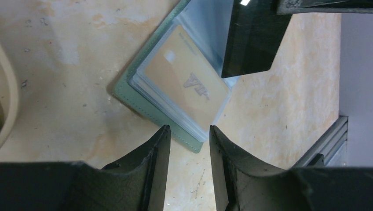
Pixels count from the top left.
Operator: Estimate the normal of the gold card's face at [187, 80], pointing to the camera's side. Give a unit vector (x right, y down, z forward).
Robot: x=0.63, y=0.06, z=-0.78
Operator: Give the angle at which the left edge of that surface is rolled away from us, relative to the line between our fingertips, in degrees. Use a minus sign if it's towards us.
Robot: -40
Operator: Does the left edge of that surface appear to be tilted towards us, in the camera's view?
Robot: yes
